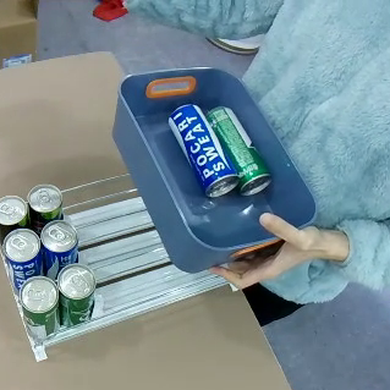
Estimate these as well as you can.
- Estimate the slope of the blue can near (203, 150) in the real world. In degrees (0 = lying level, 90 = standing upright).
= 5 degrees
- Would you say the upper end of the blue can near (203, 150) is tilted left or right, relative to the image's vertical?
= Left
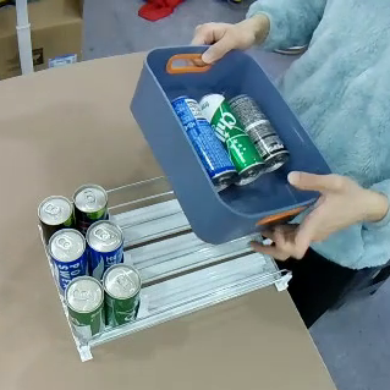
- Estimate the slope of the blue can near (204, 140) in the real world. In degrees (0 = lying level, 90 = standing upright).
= 8 degrees
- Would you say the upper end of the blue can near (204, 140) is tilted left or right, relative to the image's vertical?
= Left
